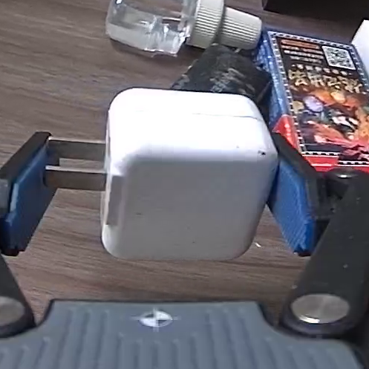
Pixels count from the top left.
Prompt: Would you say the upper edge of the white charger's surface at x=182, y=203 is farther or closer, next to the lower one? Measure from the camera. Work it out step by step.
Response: Normal (right, down, forward): (0.07, 0.65, -0.76)
Result: closer

